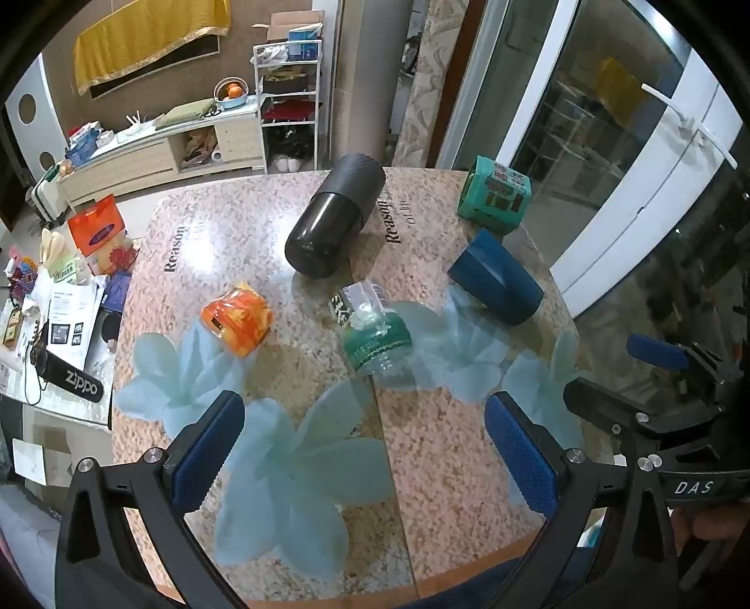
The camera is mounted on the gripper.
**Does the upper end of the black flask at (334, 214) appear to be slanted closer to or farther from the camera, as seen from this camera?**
Farther from the camera

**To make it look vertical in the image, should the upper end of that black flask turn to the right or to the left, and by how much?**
Turn it to the left by 30 degrees

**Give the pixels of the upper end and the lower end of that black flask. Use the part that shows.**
(370, 156) and (302, 274)

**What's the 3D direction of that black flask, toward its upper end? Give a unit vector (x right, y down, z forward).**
[0.34, -0.87, 0.36]

